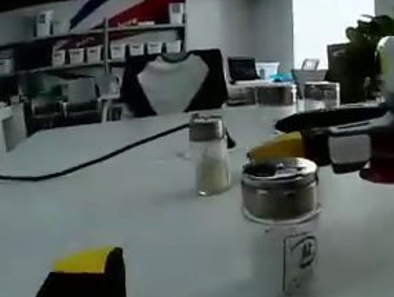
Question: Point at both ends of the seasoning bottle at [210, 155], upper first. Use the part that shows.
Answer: [206, 115] and [214, 194]

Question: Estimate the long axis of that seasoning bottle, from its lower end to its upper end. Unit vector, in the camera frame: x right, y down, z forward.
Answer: x=-0.10, y=-0.97, z=-0.23

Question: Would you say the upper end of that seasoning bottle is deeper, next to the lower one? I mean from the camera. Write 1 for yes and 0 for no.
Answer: 0

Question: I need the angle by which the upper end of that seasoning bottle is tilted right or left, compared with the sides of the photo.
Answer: left by 6°

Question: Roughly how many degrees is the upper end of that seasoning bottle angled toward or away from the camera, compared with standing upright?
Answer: away by 1°

